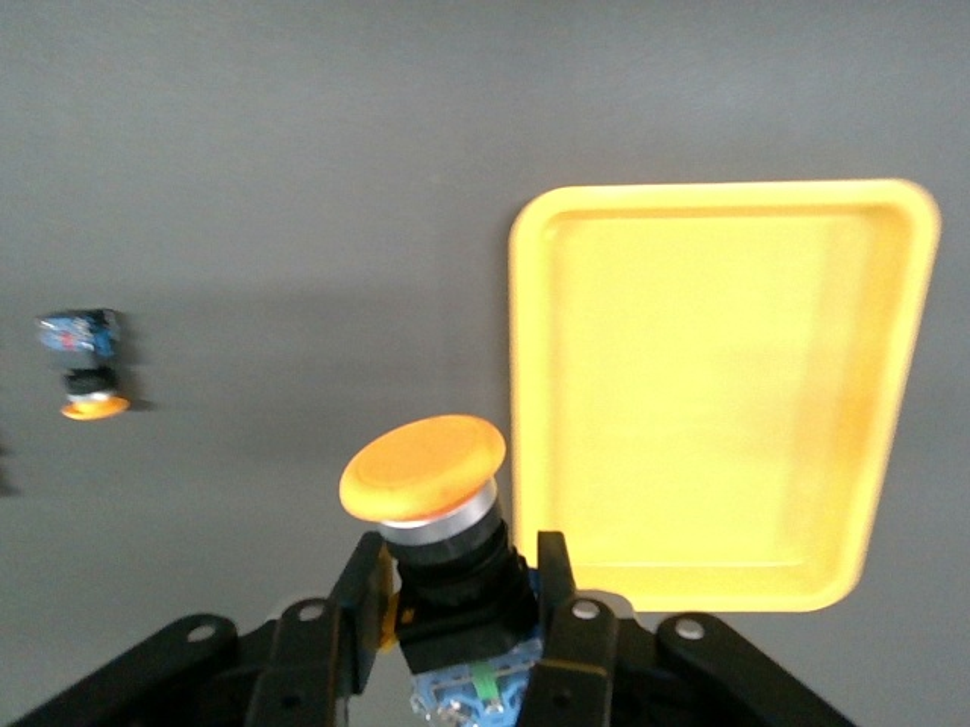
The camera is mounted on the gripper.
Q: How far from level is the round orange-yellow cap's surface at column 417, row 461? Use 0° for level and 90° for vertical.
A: 87°
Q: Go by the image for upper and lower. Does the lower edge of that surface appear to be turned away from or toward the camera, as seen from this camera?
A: toward
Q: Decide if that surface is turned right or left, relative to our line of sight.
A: left
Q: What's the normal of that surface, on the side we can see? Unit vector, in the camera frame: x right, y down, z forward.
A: [-0.25, -0.90, -0.36]
